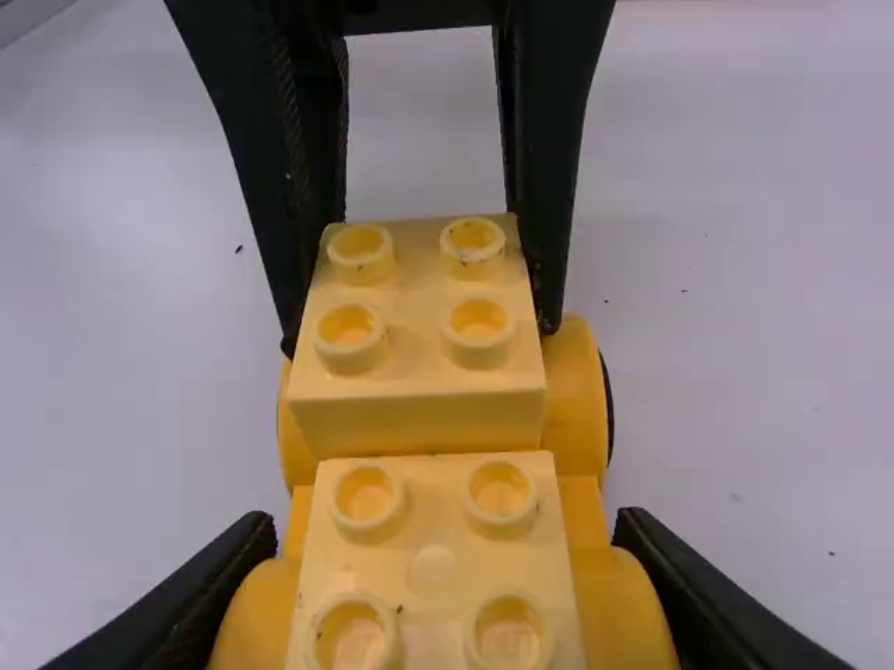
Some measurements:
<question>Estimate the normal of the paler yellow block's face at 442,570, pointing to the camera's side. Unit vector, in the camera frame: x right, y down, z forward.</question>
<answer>x=-0.07, y=-0.67, z=-0.74</answer>
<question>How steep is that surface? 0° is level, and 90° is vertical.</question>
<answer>1°</answer>
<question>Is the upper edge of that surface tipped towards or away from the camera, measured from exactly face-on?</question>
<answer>Away</answer>
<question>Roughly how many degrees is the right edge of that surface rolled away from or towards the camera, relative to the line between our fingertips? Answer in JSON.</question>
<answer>{"direction": "towards", "degrees": 3}</answer>
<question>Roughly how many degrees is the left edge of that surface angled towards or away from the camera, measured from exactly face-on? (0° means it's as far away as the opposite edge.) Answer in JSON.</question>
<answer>{"direction": "away", "degrees": 4}</answer>
